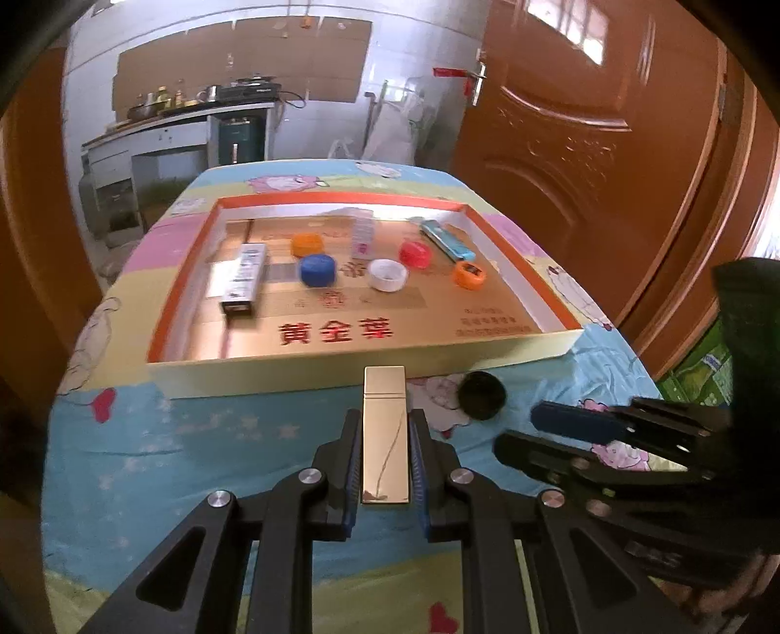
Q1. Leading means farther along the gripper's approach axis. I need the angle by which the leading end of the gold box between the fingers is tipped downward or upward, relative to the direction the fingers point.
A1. 40° up

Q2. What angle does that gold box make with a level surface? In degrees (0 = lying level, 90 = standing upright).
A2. 8°

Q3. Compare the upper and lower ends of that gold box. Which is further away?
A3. Upper

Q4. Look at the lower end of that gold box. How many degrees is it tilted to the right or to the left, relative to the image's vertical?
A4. 0°

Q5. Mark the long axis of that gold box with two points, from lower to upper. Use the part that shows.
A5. column 385, row 504 and column 385, row 365

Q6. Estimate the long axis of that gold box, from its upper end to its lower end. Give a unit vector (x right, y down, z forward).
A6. x=0.00, y=0.77, z=-0.63

